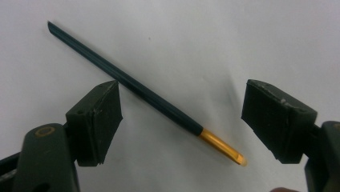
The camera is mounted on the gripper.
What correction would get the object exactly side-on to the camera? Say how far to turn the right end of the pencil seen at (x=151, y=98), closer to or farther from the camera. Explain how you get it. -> Ends: right (x=246, y=163); left (x=46, y=25)
Axis, left to right (right, down, forward): x=0.81, y=0.57, z=0.12
Result: turn it closer to the camera by 4 degrees
